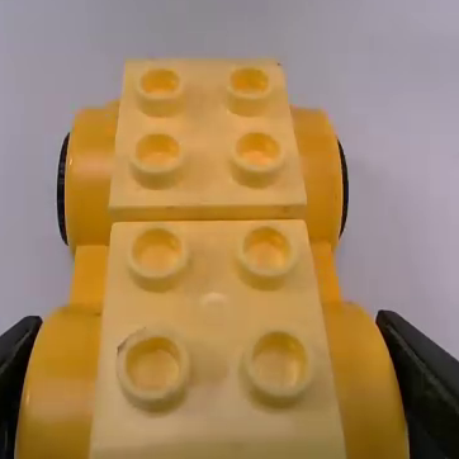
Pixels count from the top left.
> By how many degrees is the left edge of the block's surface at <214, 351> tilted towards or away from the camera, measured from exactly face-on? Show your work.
Normal (right, down, forward): (0.05, -0.49, -0.87)
Result: 2 degrees towards the camera
